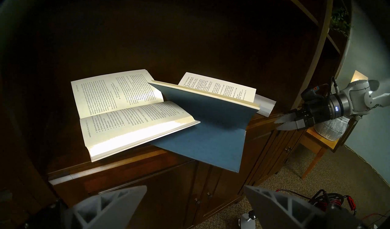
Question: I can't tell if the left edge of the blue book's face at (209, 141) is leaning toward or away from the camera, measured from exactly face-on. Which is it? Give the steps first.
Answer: Normal (right, down, forward): (0.09, -0.81, -0.58)
Result: Toward the camera.

